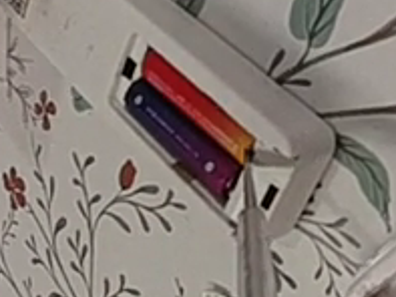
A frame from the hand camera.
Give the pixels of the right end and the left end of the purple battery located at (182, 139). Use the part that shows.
(237, 189) and (127, 89)
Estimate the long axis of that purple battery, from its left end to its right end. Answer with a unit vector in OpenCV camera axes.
x=0.63, y=0.56, z=-0.54
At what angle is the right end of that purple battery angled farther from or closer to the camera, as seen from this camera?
Closer by 34°
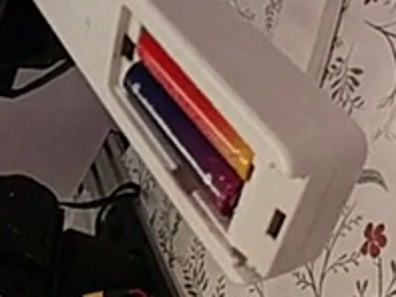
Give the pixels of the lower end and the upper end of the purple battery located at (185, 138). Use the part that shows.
(243, 205) and (127, 69)
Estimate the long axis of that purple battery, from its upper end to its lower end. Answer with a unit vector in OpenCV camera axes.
x=0.53, y=0.62, z=-0.58
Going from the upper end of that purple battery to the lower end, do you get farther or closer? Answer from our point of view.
Closer
